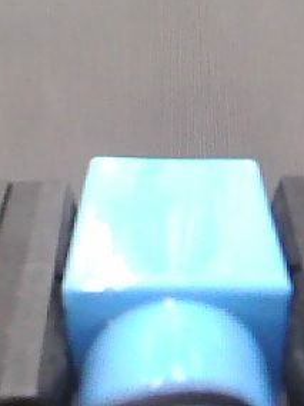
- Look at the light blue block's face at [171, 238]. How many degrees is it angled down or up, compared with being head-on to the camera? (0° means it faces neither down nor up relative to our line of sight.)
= 48 degrees up
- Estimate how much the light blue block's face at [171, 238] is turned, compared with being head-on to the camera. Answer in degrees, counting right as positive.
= 0
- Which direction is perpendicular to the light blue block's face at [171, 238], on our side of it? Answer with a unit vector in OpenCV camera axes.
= [-0.02, -0.78, -0.63]
